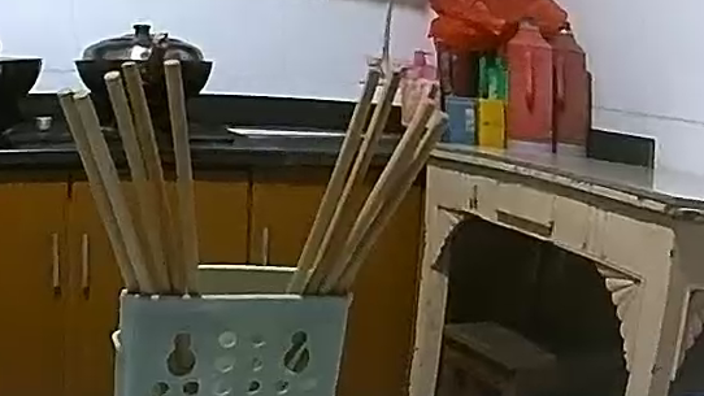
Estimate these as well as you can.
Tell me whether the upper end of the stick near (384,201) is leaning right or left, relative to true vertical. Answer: Right.
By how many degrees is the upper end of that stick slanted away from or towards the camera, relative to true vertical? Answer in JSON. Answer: {"direction": "towards", "degrees": 12}
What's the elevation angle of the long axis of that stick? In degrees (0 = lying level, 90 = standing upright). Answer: 62°.
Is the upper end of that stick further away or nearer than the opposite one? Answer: Nearer.
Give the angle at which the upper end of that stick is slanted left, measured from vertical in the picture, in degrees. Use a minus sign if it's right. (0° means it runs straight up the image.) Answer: -30
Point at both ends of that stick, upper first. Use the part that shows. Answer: (435,108) and (329,293)
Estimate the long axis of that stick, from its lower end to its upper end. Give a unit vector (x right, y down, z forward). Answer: [0.49, -0.82, -0.29]
